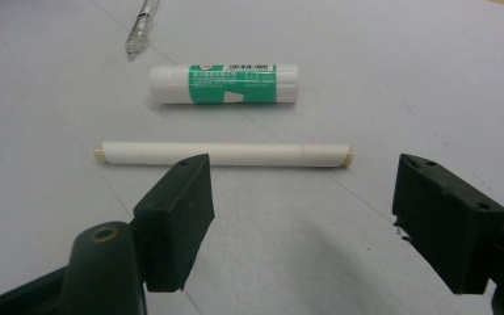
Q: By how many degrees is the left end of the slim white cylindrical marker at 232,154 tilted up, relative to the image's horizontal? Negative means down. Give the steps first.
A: Ends: left 95,150; right 352,156
Result: 1
